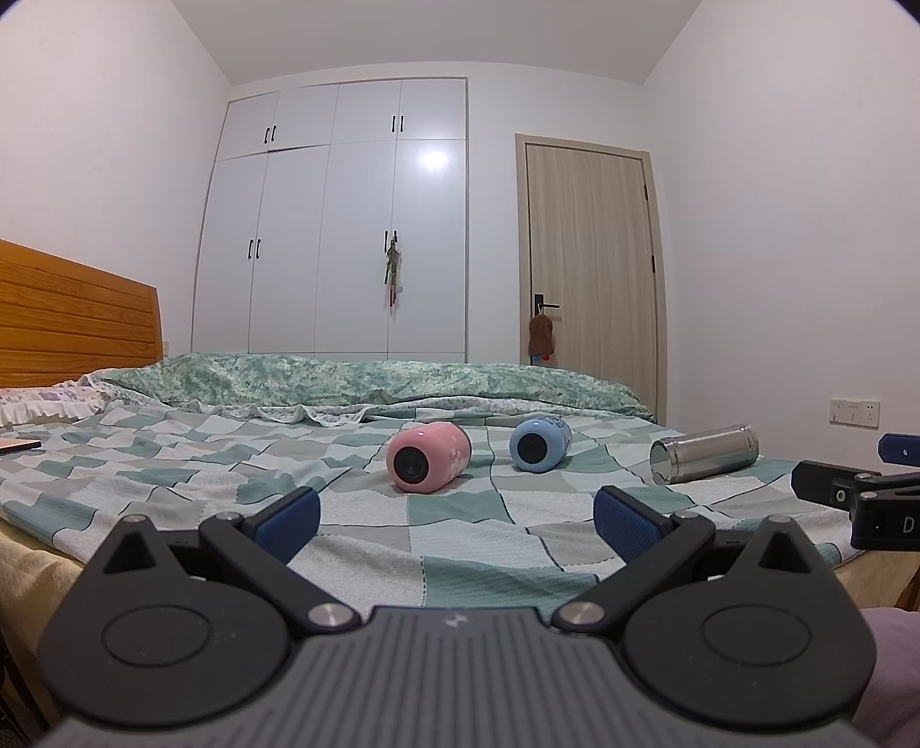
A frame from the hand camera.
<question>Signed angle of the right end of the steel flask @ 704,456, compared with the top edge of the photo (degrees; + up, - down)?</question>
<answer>11</answer>
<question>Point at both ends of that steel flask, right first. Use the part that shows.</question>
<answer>759,444 and 649,466</answer>
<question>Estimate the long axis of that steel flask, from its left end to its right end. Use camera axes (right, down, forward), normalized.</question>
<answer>(1.00, -0.09, 0.03)</answer>
